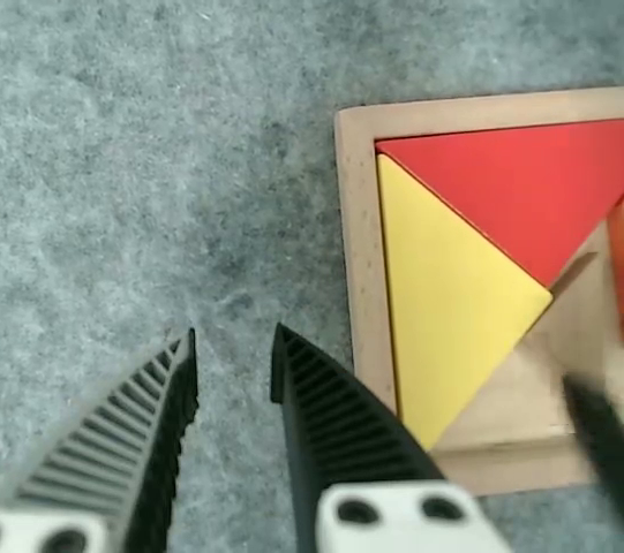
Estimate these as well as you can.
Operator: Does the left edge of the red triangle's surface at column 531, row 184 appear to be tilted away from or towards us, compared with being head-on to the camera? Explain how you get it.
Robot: Normal (right, down, forward): (0.14, -0.01, -0.99)
Result: Towards us.
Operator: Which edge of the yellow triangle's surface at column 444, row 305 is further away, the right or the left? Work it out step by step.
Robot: Normal (right, down, forward): (0.15, -0.01, -0.99)
Result: The right edge.
